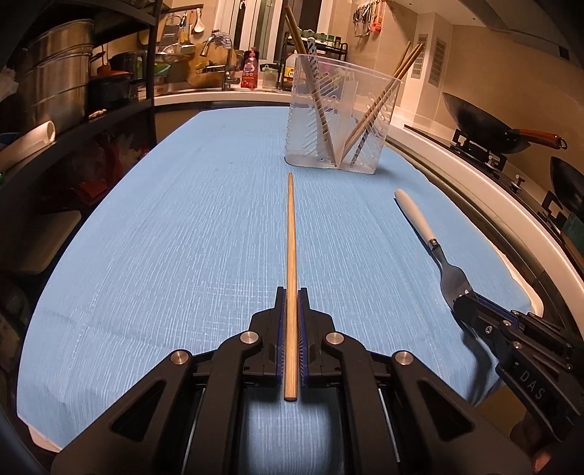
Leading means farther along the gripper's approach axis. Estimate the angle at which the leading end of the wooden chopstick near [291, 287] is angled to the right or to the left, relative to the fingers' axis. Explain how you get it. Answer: Ends: upper [290, 172]; lower [293, 401]
Axis, lower to upper (right, down, forward): x=-0.01, y=-0.59, z=0.81
Fingers: x=-0.01, y=-0.26, z=0.96
Result: 0°
